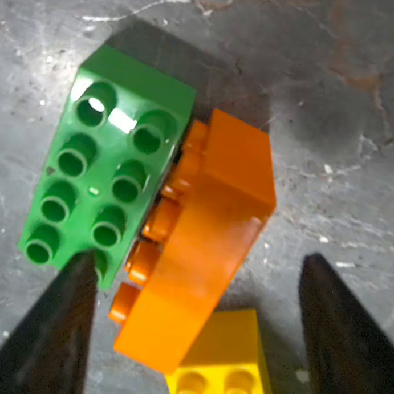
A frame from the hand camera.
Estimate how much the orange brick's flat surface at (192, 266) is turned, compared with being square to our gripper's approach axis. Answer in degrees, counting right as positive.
-7
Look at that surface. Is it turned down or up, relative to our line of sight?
down
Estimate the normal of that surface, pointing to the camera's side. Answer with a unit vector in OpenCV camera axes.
[-0.15, 0.60, -0.78]
